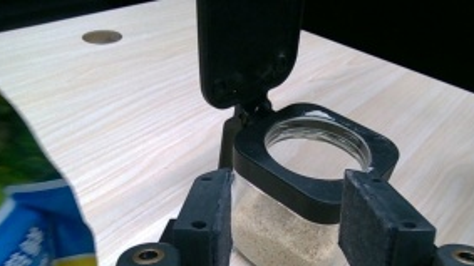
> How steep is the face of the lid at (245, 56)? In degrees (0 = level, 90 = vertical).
87 deg.
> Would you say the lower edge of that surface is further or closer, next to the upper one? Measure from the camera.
Further.
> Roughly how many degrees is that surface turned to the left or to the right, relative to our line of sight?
47 deg right.
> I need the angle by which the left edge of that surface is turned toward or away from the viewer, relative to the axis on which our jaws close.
48 deg toward.
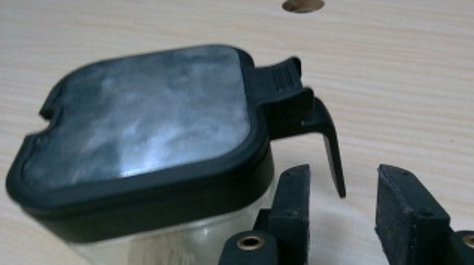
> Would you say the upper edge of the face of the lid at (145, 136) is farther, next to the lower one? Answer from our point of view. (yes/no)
Yes.
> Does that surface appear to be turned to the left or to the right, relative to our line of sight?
Left.
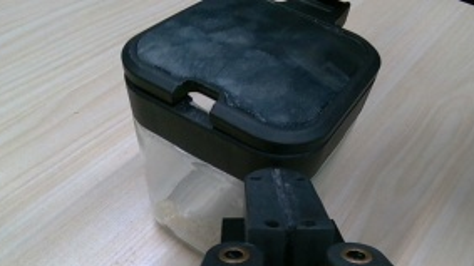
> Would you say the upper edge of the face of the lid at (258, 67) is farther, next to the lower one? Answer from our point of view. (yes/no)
Yes.
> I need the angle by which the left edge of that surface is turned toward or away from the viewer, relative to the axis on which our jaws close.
6 deg toward.
